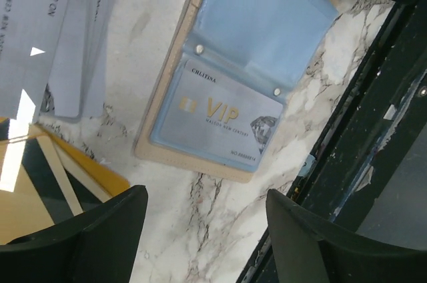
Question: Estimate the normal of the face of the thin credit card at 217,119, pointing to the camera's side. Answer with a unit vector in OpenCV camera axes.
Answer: [0.40, 0.32, -0.86]

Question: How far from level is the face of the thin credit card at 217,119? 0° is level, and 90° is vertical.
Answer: 1 degree.

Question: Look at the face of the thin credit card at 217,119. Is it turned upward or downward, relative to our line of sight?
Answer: Down.

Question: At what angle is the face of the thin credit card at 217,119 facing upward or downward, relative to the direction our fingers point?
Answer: Up by 25 degrees.

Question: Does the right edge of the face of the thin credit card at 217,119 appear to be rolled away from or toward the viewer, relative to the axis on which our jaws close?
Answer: Away.

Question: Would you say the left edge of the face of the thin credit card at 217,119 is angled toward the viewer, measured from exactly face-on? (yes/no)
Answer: Yes.

